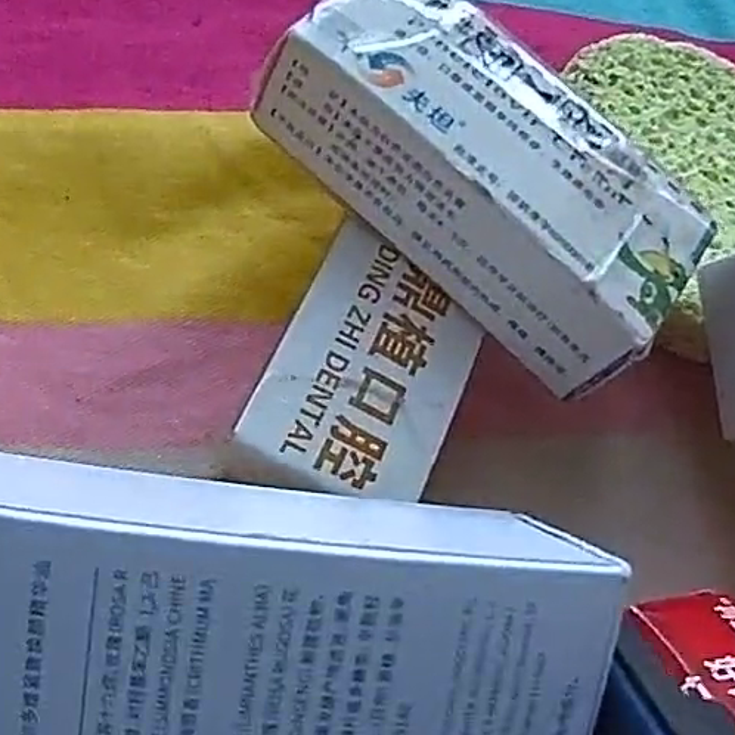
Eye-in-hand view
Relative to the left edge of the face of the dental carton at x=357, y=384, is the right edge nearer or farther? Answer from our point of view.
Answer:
Farther.
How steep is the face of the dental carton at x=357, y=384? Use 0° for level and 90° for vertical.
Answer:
1°.
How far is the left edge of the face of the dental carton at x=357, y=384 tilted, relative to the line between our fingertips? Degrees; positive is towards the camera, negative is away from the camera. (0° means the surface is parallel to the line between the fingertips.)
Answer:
7
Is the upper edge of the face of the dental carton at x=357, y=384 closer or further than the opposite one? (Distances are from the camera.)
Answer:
Further.
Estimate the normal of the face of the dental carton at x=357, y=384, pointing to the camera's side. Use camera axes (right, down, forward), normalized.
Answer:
(0.28, -0.37, -0.88)
